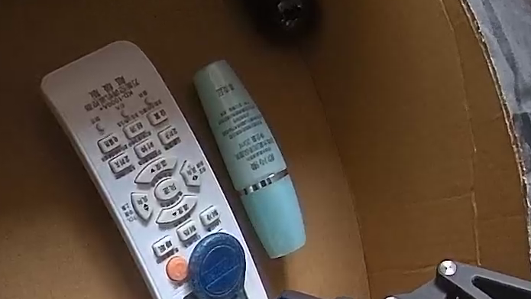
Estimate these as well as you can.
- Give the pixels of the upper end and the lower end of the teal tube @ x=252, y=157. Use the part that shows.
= x=209, y=64 and x=286, y=254
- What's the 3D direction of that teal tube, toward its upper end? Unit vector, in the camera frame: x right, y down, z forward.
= x=-0.39, y=-0.92, z=0.05
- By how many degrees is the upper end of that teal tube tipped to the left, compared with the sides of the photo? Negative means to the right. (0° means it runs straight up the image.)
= 22
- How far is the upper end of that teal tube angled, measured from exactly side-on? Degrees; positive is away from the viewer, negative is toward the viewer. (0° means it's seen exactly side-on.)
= 3
